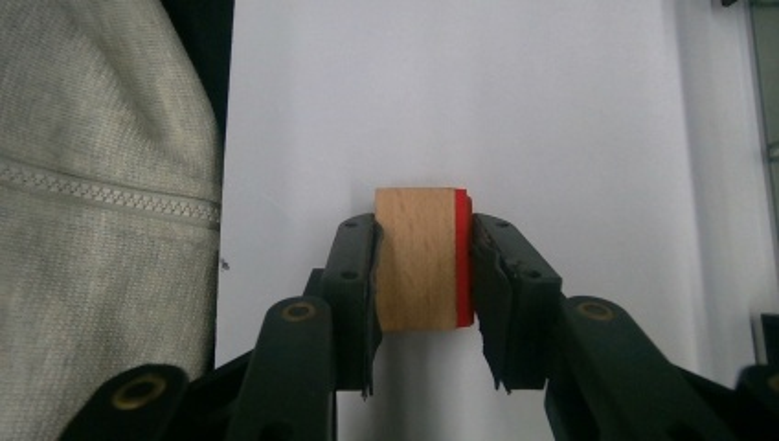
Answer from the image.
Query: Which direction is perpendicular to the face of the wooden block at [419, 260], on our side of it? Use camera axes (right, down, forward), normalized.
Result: [-0.06, 0.02, -1.00]
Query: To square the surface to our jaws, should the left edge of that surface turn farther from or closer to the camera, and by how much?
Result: turn it 4 degrees closer to the camera
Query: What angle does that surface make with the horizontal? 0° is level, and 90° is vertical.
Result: 7 degrees
